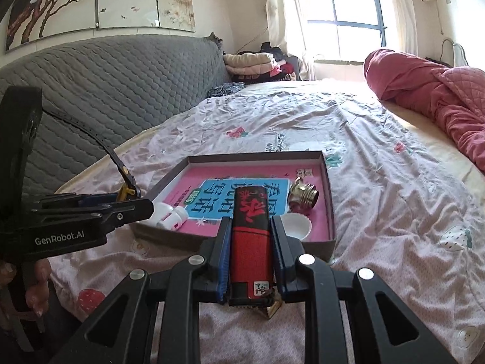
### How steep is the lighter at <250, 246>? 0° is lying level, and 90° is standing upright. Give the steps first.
Ends: upper <249, 185>; lower <251, 307>
Axis, lower to upper (right, down, forward): x=0.02, y=-0.69, z=0.72
Up: x=-0.16, y=-0.82, z=-0.56
Result: 9 degrees.

